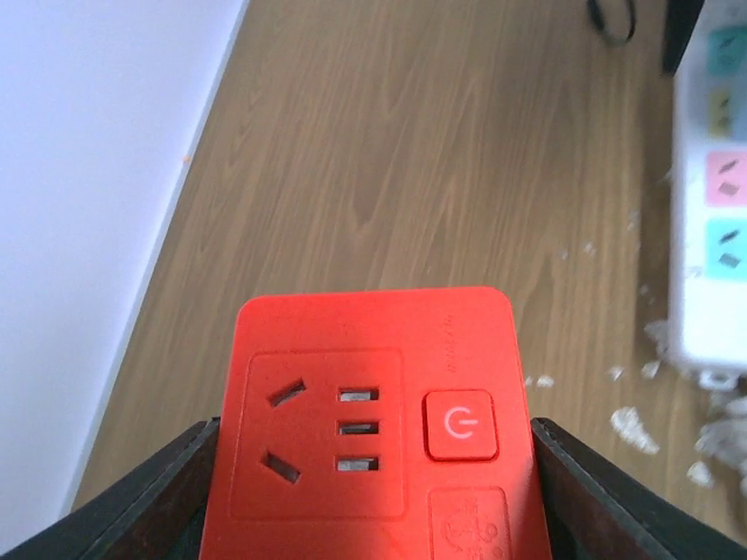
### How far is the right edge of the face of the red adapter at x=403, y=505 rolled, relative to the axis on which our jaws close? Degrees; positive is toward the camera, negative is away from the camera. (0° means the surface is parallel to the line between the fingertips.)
3

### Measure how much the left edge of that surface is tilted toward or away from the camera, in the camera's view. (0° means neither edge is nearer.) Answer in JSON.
{"direction": "none", "degrees": 0}

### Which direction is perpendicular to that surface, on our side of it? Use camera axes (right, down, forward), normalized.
[-0.06, -0.48, -0.87]

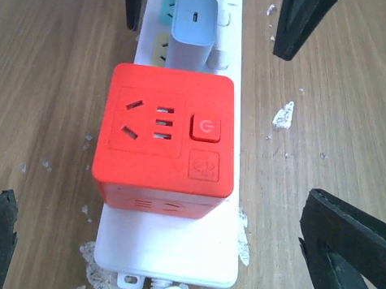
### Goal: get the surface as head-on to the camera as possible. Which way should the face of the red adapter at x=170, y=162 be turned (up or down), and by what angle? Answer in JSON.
{"turn": "down", "degrees": 18}

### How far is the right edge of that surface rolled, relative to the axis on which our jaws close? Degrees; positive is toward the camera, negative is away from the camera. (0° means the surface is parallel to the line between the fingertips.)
-4

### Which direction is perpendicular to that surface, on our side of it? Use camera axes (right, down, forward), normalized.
[0.16, -0.36, -0.92]

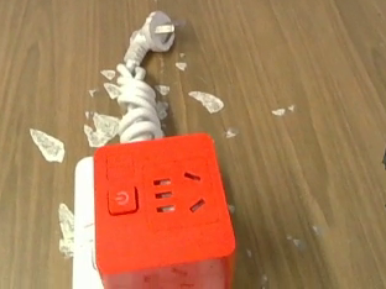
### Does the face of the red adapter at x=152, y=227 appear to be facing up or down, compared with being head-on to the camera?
Up

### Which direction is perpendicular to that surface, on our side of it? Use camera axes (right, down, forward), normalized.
[0.00, -0.50, -0.87]

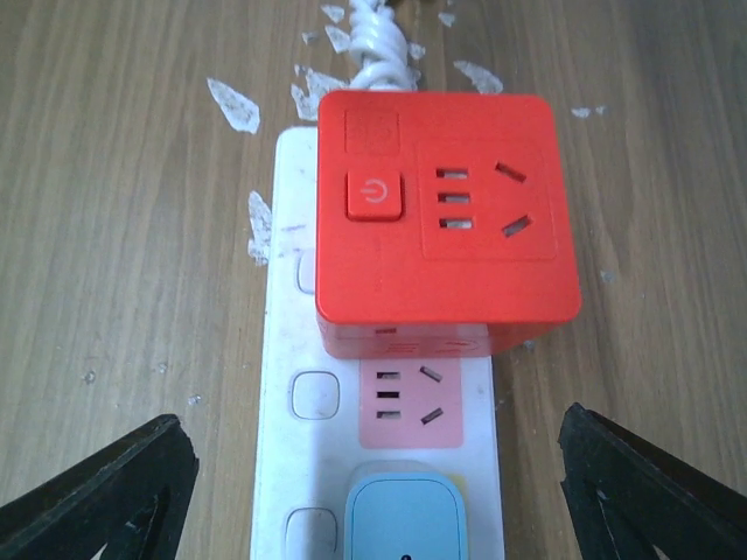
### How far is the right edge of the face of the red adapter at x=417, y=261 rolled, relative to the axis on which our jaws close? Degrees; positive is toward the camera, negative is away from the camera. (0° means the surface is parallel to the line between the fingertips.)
-4

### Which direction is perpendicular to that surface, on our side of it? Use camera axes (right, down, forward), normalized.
[0.07, -0.27, -0.96]

